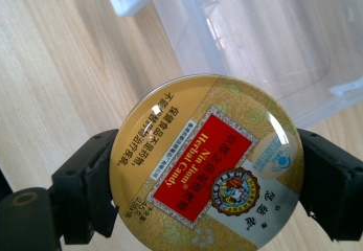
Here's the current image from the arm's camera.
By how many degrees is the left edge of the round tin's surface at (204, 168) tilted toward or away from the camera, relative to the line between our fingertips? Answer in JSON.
{"direction": "none", "degrees": 0}
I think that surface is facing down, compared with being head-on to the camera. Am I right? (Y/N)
Y
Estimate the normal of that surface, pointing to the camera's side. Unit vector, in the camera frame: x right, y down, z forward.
(0.00, 0.09, -1.00)
